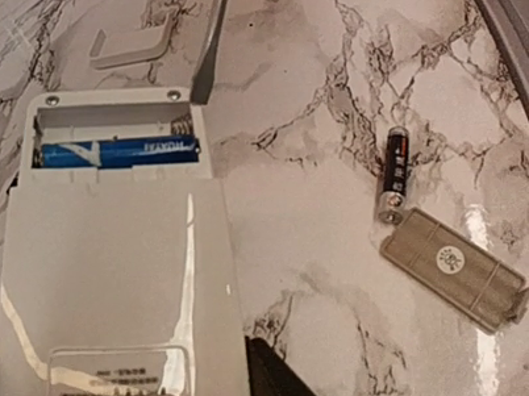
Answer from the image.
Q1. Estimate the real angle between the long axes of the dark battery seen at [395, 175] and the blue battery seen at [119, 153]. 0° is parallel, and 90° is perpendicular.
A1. 64°

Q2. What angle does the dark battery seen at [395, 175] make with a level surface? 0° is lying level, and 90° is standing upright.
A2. 2°

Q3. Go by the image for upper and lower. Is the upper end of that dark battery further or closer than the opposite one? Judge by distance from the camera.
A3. further

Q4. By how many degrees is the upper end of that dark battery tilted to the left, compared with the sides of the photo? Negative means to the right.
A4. -6

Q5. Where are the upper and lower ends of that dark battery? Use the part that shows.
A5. [399, 126] and [388, 223]

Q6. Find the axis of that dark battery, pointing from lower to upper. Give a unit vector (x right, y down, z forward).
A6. [0.26, -0.86, 0.44]

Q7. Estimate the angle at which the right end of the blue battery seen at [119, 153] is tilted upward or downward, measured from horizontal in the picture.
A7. up by 2°

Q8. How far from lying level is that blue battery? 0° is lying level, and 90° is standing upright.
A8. 23°

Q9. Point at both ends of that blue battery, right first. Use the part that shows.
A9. [198, 149] and [40, 156]

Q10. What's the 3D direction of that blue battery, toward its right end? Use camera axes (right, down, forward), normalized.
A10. [0.95, -0.06, 0.31]

